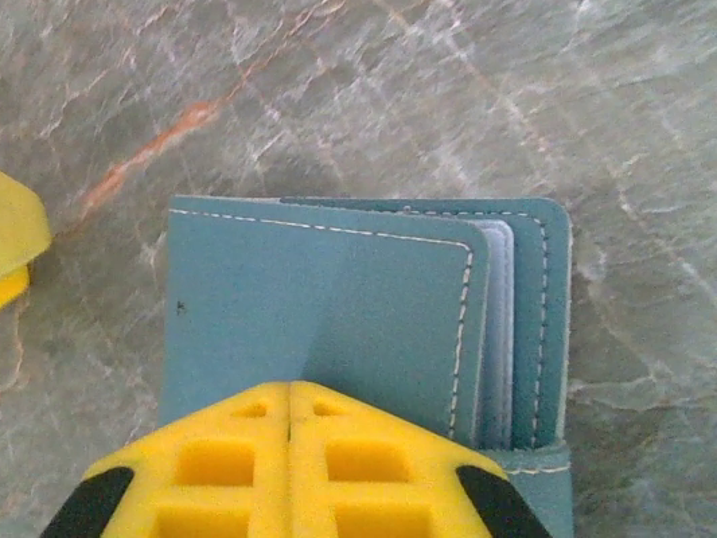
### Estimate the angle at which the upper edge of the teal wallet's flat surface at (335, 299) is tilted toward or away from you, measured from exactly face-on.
9 degrees toward

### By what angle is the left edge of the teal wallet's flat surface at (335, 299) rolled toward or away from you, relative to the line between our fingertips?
36 degrees away

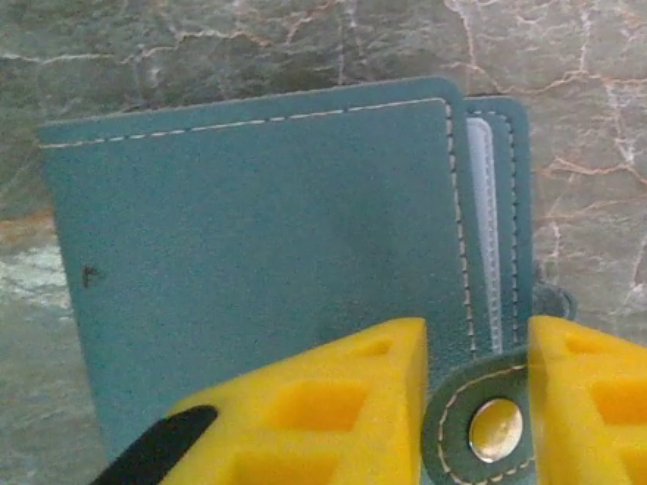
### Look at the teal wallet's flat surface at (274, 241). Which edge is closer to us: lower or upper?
Upper

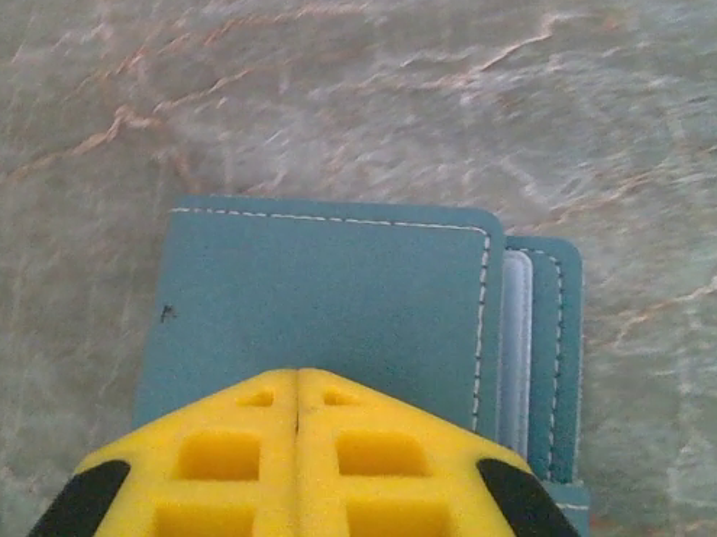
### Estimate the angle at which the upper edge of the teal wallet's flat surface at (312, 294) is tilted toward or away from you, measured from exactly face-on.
3 degrees away

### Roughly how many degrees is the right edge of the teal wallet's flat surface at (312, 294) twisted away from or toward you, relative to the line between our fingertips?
20 degrees toward

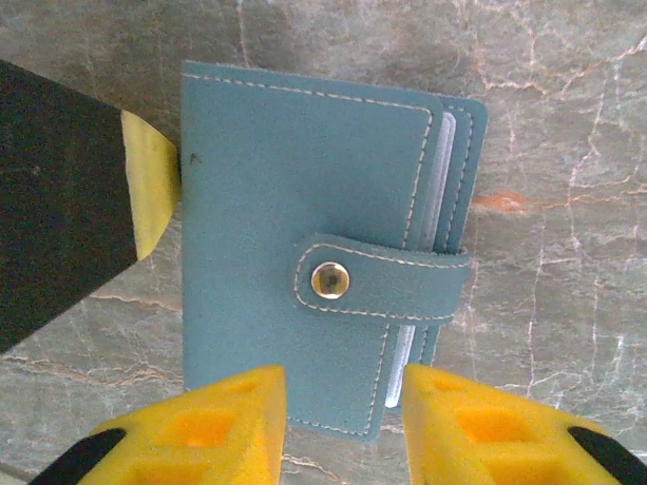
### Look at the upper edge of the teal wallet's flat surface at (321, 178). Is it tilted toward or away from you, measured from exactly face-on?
Toward

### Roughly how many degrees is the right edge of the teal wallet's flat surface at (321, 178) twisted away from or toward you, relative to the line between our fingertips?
8 degrees toward

